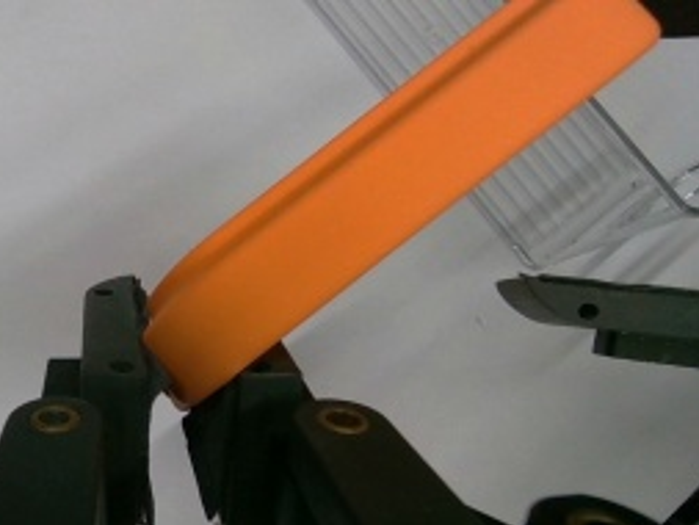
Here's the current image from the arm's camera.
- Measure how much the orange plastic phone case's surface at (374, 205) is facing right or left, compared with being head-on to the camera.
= 17° right
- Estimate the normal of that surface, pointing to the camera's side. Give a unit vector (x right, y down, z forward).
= x=0.26, y=0.04, z=-0.97
